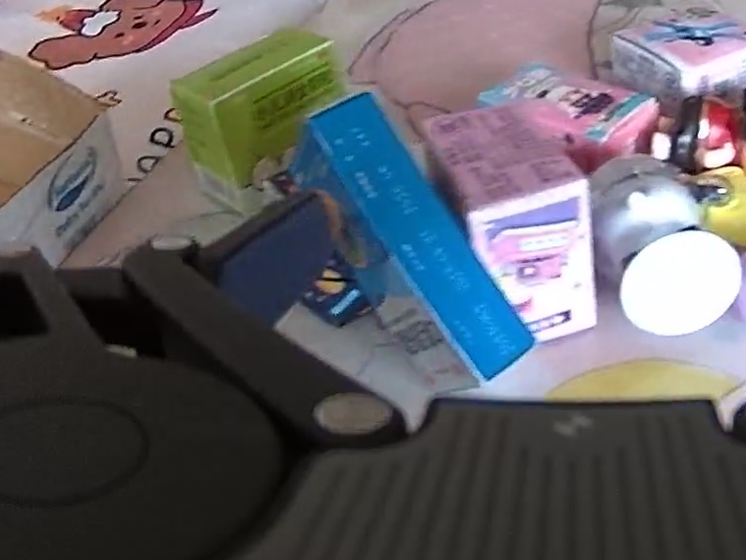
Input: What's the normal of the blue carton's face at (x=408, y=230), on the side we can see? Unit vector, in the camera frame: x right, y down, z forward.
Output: [0.19, -0.19, -0.96]
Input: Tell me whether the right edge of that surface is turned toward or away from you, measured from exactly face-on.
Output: Away
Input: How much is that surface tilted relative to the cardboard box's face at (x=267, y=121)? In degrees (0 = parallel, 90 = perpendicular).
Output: 45°
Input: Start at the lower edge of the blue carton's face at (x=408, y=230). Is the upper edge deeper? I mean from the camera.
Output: Yes
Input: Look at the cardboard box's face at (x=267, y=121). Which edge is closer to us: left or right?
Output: Left
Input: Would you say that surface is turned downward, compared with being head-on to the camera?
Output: Yes
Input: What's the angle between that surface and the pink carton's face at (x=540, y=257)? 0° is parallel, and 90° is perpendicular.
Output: 32°
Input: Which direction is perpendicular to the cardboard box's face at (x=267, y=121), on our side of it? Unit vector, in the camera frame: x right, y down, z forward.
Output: [0.68, 0.32, -0.66]
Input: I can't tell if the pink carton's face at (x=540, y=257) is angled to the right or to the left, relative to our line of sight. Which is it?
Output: Right
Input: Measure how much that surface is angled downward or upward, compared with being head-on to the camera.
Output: Down by 35°
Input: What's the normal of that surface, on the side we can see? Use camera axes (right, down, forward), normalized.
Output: [0.20, 0.56, -0.80]
